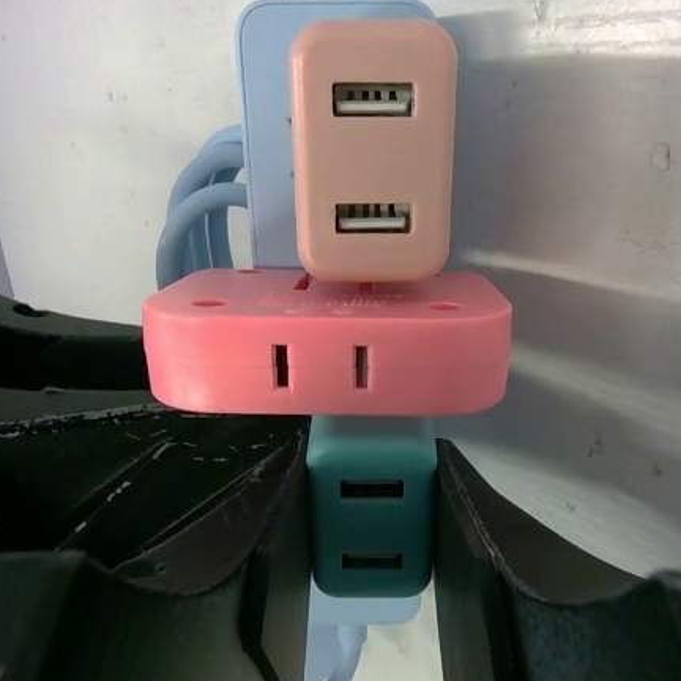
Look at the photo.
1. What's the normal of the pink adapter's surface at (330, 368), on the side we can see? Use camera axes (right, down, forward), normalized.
x=-0.06, y=0.23, z=-0.97
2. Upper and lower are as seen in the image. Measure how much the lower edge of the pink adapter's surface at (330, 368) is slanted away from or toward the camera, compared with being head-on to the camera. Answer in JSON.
{"direction": "away", "degrees": 16}
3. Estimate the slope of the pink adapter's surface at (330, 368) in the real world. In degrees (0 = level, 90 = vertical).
49 degrees
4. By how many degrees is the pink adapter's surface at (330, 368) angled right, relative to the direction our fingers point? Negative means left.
1
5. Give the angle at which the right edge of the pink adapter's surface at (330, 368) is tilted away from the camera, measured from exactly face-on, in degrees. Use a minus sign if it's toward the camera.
-4
